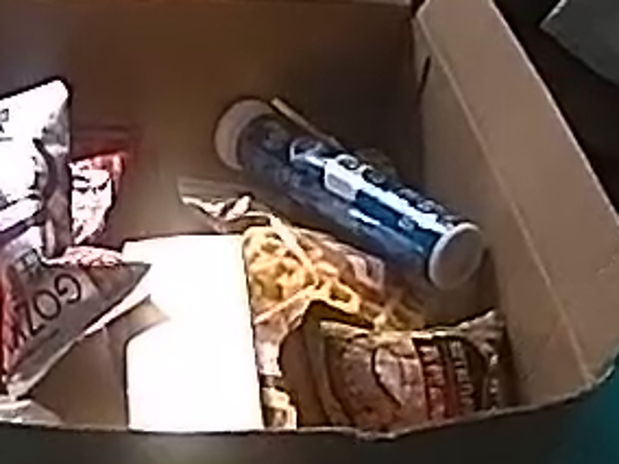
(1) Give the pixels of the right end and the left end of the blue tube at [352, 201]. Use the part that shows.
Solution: [486, 281] and [217, 122]
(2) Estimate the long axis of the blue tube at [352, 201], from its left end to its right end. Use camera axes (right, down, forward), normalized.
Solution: x=0.64, y=0.41, z=-0.65
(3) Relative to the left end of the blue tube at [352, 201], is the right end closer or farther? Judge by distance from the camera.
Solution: Closer
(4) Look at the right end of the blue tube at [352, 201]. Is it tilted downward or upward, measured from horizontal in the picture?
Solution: Downward
